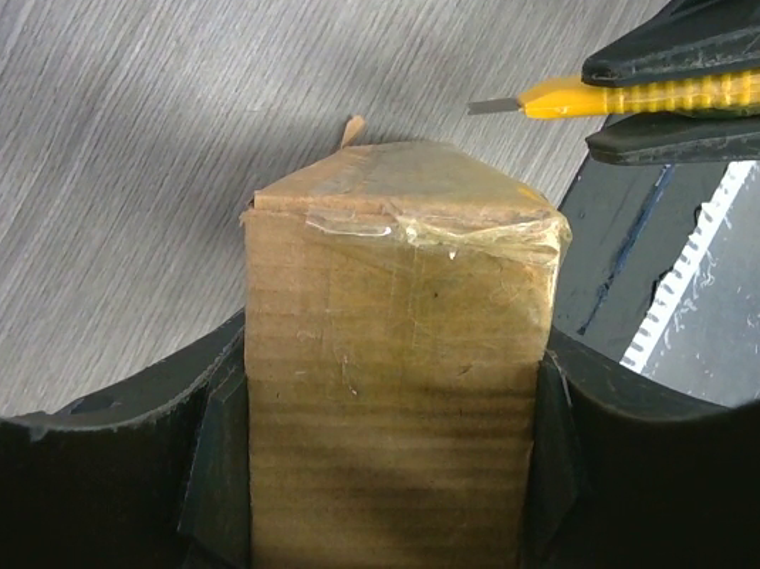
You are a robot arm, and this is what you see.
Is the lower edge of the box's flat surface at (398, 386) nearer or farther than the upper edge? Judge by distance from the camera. Farther.
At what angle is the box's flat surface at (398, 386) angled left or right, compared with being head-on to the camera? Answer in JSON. {"direction": "left", "degrees": 2}
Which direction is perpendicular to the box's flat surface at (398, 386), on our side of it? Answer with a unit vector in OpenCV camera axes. (-0.06, 0.27, -0.96)
